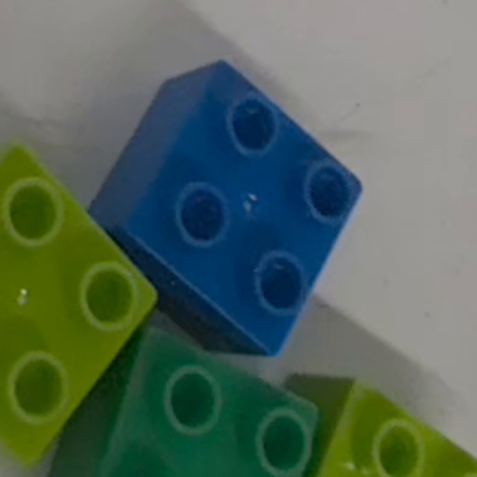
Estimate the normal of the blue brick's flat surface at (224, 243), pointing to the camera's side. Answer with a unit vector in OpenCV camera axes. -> [0.57, 0.00, -0.82]
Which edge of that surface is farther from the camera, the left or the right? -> Right.
